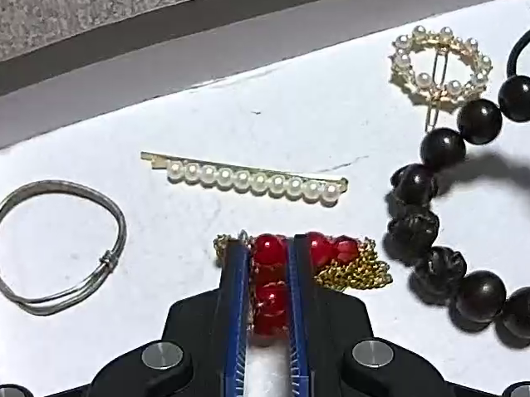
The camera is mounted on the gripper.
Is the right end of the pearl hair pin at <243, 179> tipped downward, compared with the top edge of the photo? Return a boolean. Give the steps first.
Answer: Ends: right <347, 194>; left <139, 163>
Result: True
